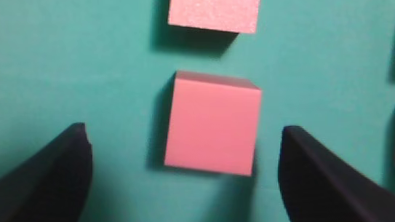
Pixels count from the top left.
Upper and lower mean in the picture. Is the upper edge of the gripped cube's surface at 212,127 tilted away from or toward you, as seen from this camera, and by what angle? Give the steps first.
Normal (right, down, forward): [0.03, 0.21, -0.98]
Result: Toward by 14°
